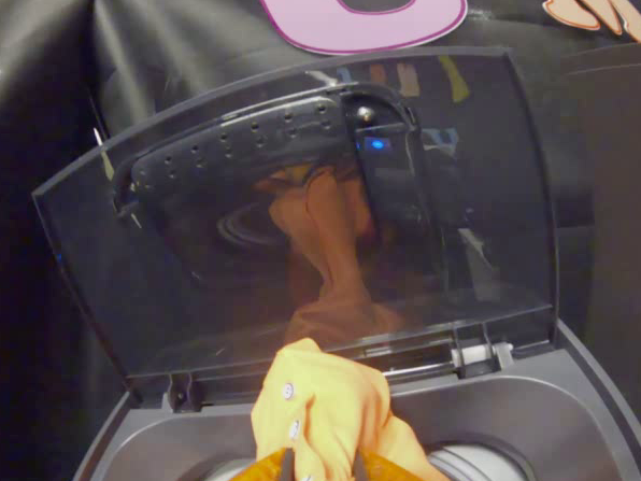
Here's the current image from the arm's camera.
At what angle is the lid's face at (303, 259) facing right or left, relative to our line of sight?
left by 8°
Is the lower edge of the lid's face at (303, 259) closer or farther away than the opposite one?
farther away
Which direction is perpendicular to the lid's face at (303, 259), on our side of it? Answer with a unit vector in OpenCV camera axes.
(-0.08, 0.21, -0.97)
